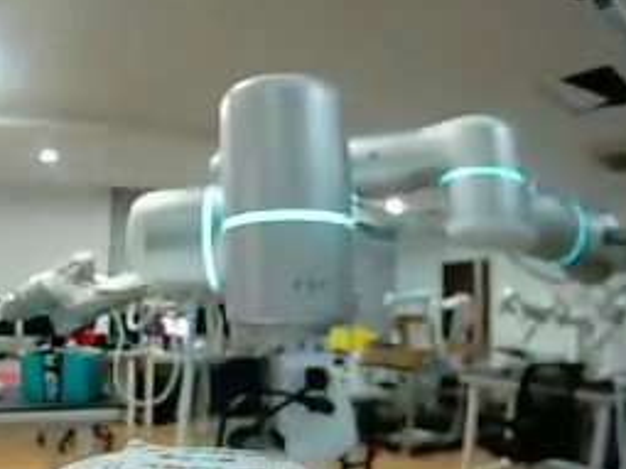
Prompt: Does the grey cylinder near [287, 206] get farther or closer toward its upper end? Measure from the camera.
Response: farther

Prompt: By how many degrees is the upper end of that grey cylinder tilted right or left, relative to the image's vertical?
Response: left by 4°

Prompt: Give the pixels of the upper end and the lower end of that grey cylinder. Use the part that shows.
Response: [275, 76] and [294, 337]

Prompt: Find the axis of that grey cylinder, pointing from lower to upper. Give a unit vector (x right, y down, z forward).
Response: [-0.06, -0.98, 0.17]

